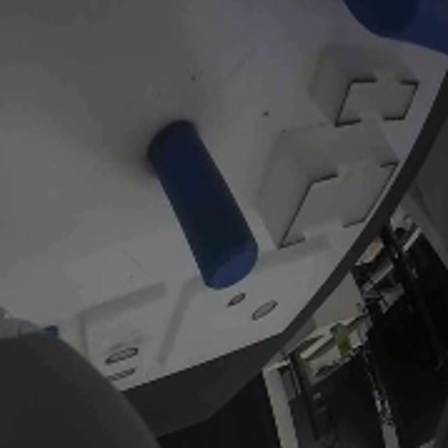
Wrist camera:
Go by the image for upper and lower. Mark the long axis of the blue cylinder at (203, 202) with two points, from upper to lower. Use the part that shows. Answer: (165, 126) and (235, 282)
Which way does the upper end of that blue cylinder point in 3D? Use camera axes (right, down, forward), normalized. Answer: [-0.43, -0.81, 0.39]
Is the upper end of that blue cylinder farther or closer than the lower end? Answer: farther
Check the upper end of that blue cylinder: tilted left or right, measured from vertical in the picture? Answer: left
